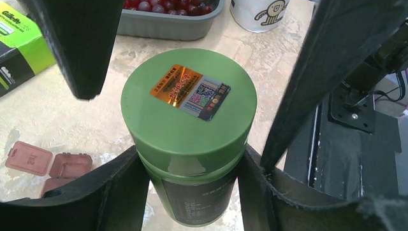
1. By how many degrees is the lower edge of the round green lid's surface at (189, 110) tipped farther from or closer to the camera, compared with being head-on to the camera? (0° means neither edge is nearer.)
35 deg closer to the camera
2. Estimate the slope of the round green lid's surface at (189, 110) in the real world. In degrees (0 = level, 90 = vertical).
7 deg
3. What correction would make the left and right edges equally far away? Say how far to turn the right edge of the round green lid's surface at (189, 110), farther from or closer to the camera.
turn it 3 deg farther from the camera
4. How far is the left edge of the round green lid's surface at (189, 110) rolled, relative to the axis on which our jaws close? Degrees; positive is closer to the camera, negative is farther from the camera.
0
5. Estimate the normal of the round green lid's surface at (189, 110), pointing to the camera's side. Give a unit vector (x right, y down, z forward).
(0.00, -0.56, -0.83)
